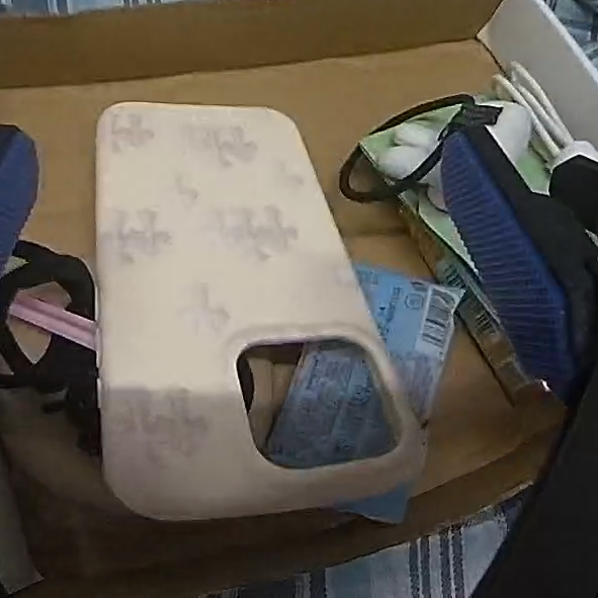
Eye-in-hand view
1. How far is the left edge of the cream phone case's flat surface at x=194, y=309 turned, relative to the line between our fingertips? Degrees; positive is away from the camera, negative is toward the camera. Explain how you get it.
Normal (right, down, forward): (0.25, -0.59, -0.76)
Line between the fingertips: (0.99, -0.03, 0.10)
Result: -11
